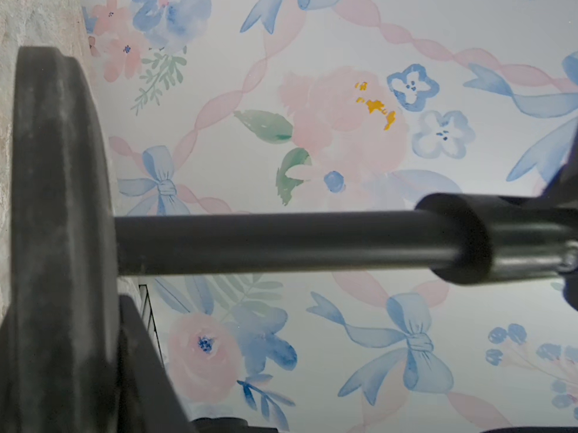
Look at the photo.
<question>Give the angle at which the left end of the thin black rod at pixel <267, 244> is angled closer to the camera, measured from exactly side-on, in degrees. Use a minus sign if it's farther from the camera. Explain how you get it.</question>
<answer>Ends: left <116, 250>; right <471, 235>
Axis, right to left (right, down, forward): x=-0.85, y=0.09, z=-0.51
Result: 31</answer>
